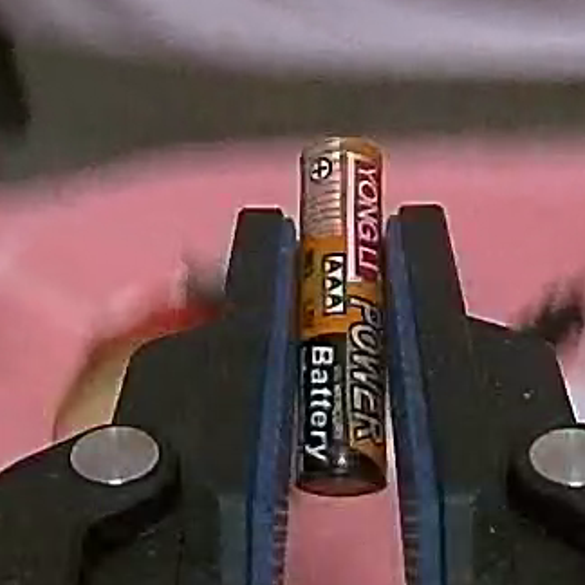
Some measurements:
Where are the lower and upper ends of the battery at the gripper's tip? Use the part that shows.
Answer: (337, 497) and (344, 139)
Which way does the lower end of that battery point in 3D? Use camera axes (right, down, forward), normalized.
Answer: [-0.04, 0.83, -0.55]
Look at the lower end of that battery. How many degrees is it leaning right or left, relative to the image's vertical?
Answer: Left by 1 degree.
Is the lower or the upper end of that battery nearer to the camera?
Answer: Lower.
